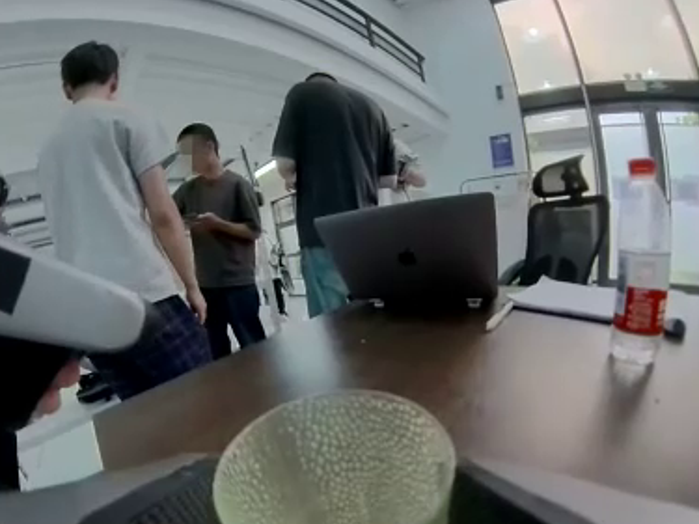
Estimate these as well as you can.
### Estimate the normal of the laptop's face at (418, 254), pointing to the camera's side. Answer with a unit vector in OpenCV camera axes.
(-0.30, 0.67, -0.68)

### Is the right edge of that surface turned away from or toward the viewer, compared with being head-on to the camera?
Toward the viewer.

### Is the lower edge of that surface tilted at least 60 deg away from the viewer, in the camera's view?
No.

